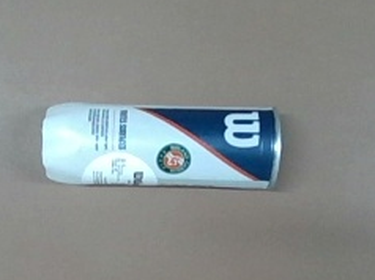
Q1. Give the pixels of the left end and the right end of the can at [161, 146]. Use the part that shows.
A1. [43, 141] and [281, 152]

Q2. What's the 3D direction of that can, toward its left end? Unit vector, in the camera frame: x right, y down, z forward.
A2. x=-1.00, y=-0.05, z=-0.01

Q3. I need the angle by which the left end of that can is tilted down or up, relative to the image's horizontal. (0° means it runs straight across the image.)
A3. up by 3 degrees

